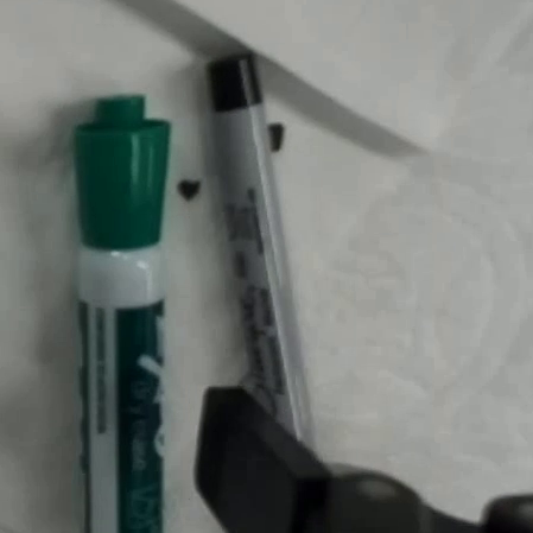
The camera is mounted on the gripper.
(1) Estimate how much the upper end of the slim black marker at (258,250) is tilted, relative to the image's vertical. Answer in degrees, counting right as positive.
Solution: -9
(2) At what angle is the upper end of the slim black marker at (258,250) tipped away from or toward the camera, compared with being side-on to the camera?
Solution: 19° toward the camera
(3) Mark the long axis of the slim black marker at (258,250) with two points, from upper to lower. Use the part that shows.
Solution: (227,55) and (288,444)
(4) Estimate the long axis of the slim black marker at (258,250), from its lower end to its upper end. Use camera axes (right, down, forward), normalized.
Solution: x=-0.14, y=-0.94, z=-0.32
